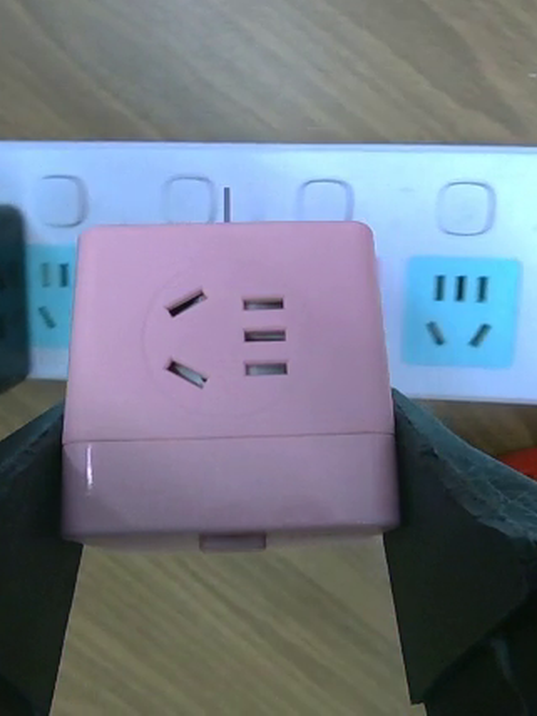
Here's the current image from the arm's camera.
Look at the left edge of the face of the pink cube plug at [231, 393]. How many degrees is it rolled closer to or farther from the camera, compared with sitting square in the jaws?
Closer to the camera by 1°.
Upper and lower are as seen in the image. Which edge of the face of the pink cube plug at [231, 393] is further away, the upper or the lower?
The upper edge.
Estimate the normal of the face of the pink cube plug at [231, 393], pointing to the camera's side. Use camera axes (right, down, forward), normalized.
[0.01, -0.32, -0.95]
